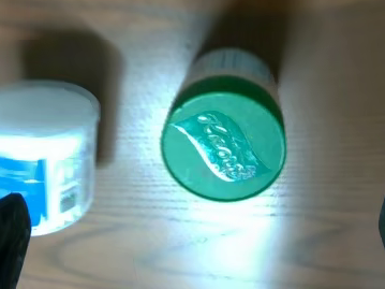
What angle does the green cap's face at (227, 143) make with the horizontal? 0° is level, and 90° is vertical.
7°
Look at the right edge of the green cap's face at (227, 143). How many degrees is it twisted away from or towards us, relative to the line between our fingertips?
towards by 5°
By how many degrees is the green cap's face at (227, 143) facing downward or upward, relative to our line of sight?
down by 23°
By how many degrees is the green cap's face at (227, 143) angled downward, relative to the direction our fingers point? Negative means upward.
-9
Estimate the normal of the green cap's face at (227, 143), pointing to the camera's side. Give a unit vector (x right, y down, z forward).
x=-0.11, y=0.40, z=-0.91
